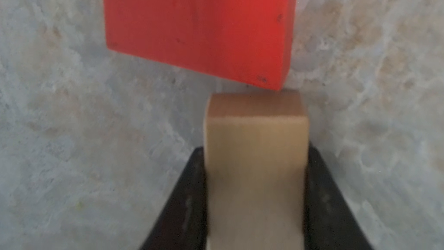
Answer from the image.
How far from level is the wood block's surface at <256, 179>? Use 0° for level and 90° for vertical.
16°.
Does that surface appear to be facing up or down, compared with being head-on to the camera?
Down.
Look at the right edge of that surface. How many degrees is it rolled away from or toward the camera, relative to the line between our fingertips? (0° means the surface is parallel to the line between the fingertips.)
Toward by 3°.
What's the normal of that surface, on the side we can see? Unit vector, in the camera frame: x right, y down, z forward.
(-0.17, 0.48, -0.86)
